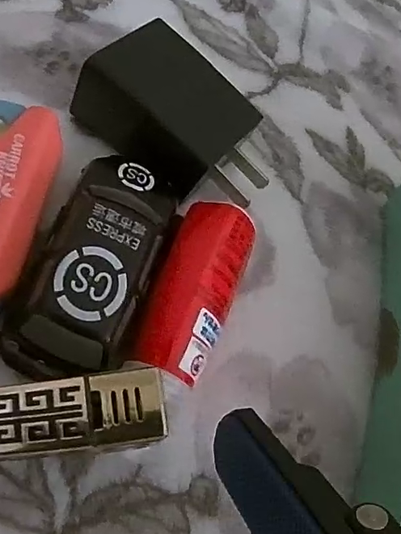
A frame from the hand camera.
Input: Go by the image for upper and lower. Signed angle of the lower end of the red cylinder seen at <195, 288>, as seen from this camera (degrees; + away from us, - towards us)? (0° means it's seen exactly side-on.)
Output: -25
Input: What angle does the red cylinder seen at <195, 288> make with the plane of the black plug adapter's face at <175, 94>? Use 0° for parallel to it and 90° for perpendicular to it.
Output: 1 degree
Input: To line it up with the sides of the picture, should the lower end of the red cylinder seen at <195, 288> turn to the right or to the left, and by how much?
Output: Turn it 22 degrees right
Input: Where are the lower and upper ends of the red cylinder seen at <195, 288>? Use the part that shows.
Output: <158, 372> and <227, 202>
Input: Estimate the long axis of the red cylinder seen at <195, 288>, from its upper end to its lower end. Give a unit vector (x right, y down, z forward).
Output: (-0.33, 0.83, -0.45)
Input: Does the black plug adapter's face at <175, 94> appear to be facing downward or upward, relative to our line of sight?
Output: Up
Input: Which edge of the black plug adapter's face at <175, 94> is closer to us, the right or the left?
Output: Left
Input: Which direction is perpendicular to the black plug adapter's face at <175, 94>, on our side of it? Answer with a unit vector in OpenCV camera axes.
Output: (0.46, -0.29, -0.84)
